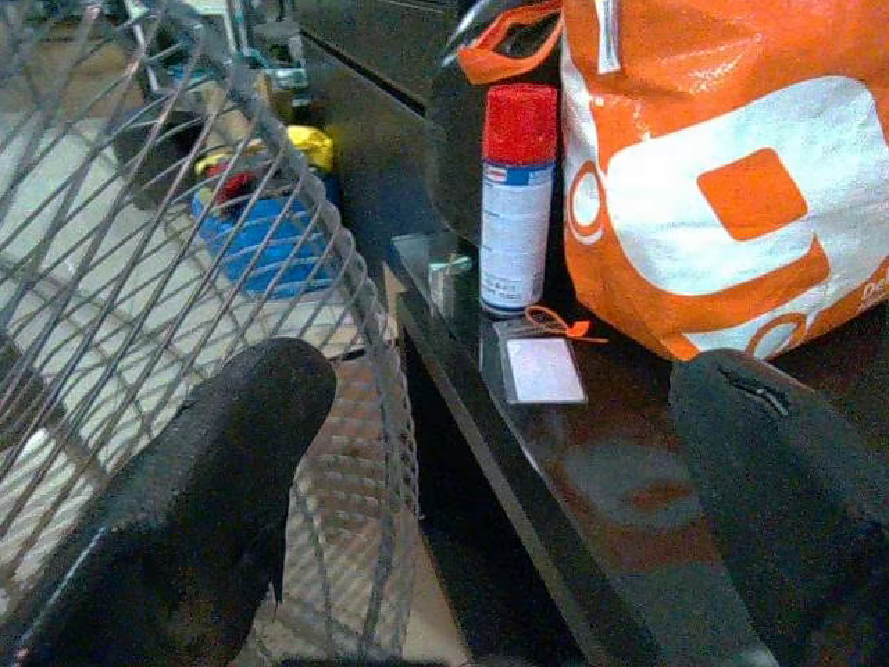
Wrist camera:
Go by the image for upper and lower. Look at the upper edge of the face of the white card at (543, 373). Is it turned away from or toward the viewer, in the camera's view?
Away
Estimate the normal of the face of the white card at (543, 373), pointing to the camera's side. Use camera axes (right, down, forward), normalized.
(-0.03, -0.79, -0.61)
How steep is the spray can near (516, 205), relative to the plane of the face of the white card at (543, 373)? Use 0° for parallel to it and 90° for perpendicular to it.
86 degrees
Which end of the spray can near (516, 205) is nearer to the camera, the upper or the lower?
Upper
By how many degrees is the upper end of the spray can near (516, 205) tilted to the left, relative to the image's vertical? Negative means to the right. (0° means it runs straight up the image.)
-3
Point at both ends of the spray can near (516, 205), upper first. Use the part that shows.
(523, 83) and (510, 316)
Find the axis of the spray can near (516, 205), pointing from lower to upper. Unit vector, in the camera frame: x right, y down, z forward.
(-0.02, -0.83, -0.56)
